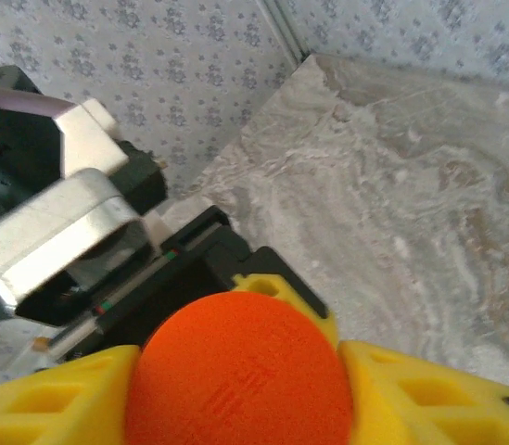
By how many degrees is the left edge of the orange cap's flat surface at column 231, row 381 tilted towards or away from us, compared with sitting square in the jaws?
Towards by 2 degrees

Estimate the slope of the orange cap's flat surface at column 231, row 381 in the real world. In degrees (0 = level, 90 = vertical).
34 degrees

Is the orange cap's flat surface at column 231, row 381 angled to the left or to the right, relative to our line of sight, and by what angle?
Right by 1 degree

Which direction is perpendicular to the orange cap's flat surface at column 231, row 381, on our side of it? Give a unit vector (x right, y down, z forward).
x=0.07, y=-0.50, z=-0.86

